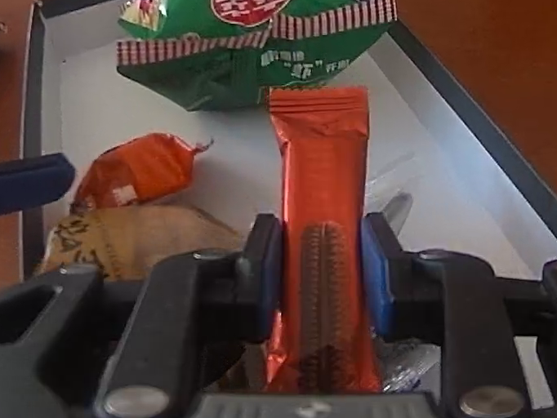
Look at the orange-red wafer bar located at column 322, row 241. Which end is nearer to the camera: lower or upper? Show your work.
Ends: upper column 325, row 87; lower column 318, row 393
Axis, lower to upper (right, down, forward): [0.07, -0.79, 0.60]
Result: the lower end
